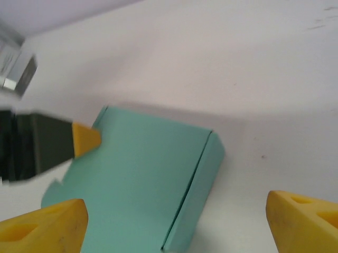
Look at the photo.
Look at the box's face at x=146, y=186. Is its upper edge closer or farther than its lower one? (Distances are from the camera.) farther
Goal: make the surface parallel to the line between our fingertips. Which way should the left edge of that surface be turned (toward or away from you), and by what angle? turn it 17° toward me
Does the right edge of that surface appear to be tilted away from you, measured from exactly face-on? nope
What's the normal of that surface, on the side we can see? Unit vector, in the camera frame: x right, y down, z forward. x=-0.30, y=-0.41, z=-0.86
